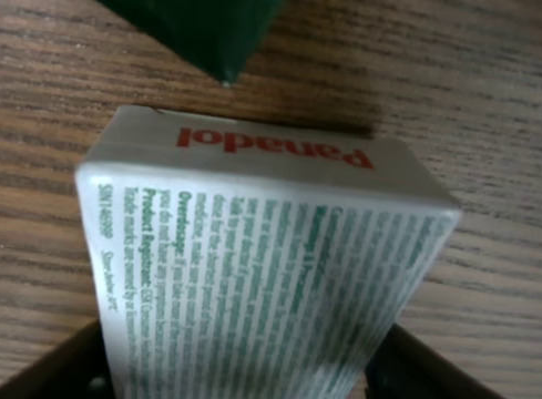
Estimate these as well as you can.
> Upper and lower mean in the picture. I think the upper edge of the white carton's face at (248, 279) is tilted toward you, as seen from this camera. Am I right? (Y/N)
Y
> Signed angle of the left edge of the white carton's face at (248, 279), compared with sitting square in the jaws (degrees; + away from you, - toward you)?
-3
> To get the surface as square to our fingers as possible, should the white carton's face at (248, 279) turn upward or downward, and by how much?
Turn it 8° up.
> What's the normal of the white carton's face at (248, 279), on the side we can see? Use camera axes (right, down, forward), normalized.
x=0.10, y=0.56, z=-0.82
